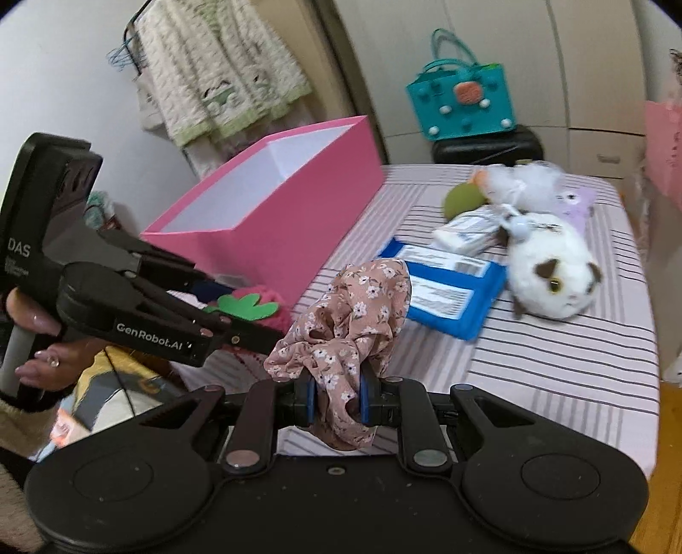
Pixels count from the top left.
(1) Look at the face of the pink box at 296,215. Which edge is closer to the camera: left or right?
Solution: the left edge
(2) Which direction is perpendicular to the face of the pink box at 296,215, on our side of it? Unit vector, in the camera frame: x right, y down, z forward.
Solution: (0.83, 0.10, -0.54)
